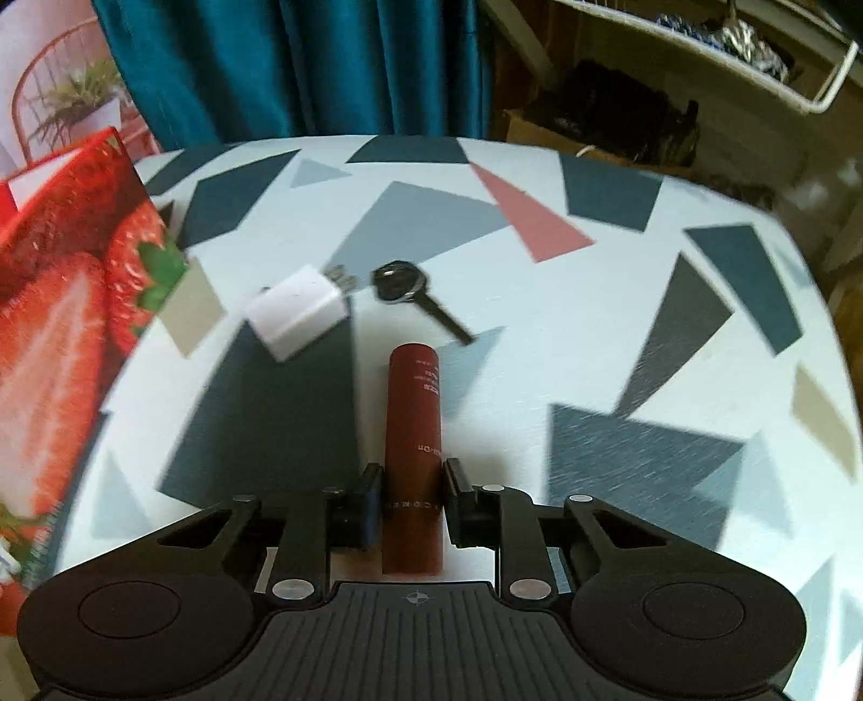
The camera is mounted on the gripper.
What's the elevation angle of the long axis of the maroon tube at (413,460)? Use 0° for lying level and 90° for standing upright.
2 degrees

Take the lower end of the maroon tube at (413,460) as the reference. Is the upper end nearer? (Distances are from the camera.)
No

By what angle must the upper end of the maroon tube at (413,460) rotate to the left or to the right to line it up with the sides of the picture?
Turn it 1 degree left

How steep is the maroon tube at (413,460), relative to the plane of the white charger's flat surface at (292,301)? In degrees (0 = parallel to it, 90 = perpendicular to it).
5 degrees

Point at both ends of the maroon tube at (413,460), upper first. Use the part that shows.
(416,343) and (411,575)

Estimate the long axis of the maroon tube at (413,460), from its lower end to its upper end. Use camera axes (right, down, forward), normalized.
[-0.01, -0.80, 0.60]

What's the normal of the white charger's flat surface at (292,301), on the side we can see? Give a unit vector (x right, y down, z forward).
[-0.03, -0.54, -0.84]

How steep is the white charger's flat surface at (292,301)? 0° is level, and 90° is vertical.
2 degrees

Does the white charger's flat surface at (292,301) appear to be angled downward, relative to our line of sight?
No

